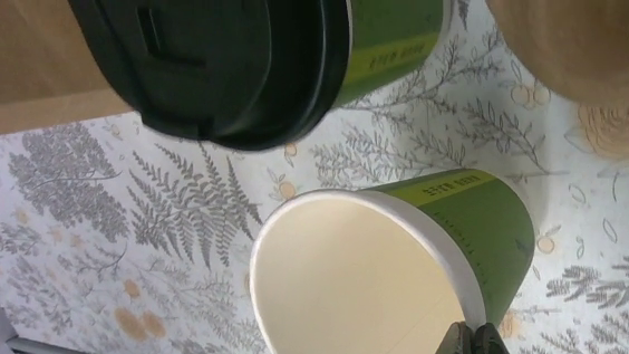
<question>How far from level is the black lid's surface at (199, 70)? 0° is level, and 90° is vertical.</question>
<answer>8 deg</answer>
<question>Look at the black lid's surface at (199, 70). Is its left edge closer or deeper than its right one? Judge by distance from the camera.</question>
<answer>deeper</answer>
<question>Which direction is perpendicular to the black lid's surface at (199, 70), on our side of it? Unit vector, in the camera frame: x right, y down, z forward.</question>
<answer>[-0.66, 0.17, -0.73]</answer>
